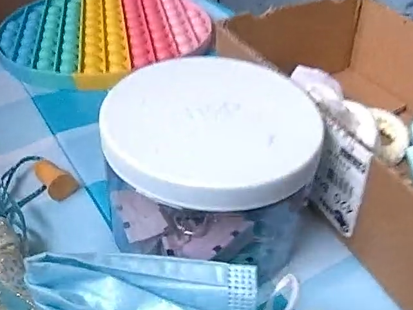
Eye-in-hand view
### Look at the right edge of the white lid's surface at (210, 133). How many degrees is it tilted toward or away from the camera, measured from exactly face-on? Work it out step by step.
Normal (right, down, forward): (0.06, -0.76, -0.65)
Result: Away by 6 degrees.

